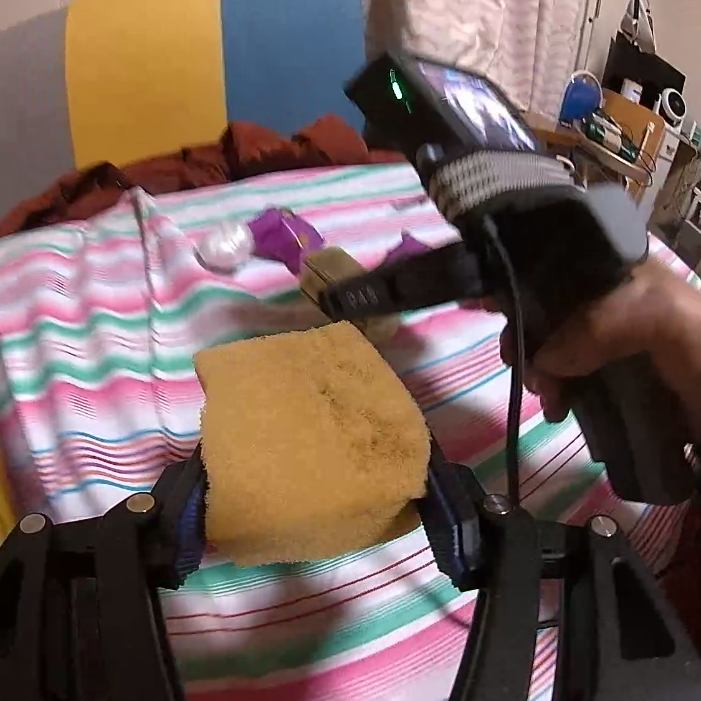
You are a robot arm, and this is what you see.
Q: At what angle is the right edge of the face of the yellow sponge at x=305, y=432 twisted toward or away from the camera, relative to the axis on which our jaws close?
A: Away by 1°.
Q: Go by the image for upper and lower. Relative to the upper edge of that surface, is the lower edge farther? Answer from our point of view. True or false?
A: False.
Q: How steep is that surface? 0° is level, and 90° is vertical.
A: 3°.
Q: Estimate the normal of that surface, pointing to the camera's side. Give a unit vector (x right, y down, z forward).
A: (0.09, -0.69, -0.72)
